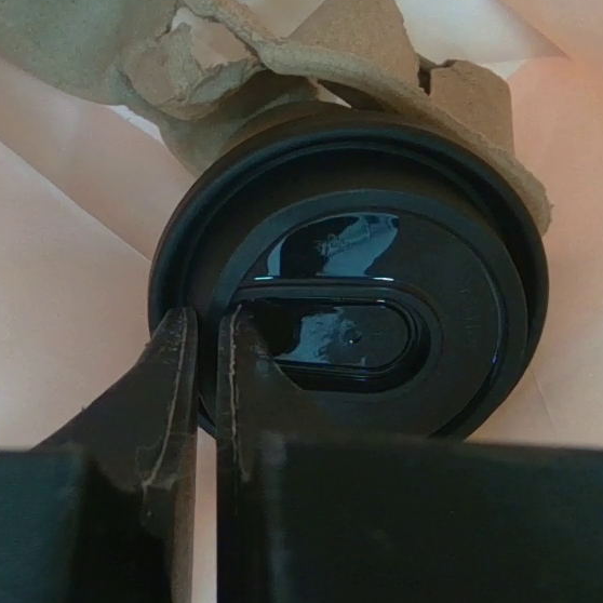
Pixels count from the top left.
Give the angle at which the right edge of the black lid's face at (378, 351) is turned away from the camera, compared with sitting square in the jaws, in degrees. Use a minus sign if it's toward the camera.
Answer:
-3
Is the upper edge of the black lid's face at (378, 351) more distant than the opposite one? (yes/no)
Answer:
No
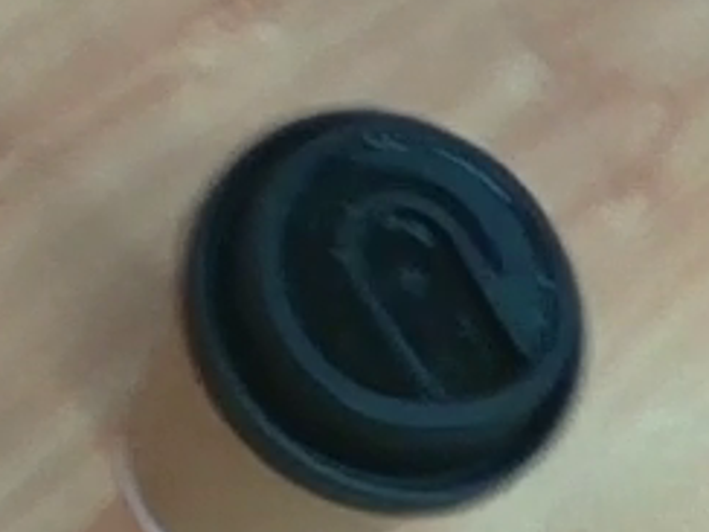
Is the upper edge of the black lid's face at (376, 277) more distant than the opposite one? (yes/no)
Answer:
Yes
